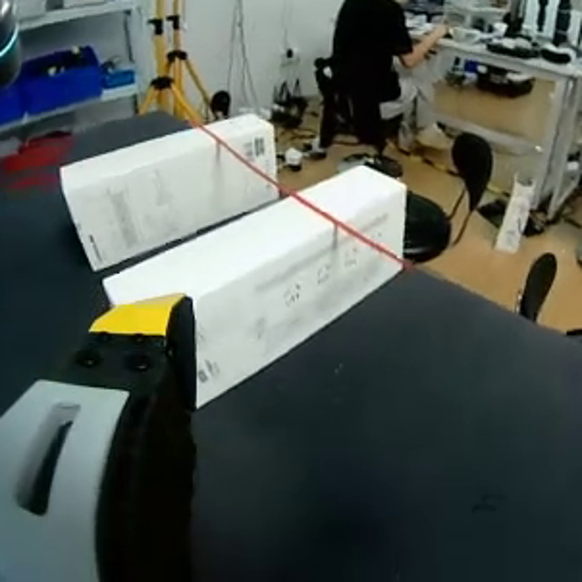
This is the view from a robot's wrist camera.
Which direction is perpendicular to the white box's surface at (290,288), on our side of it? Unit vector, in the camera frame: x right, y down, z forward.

(0.61, 0.49, -0.62)

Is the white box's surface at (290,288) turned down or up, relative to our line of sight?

Down.

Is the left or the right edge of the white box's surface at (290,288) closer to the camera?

The left edge.

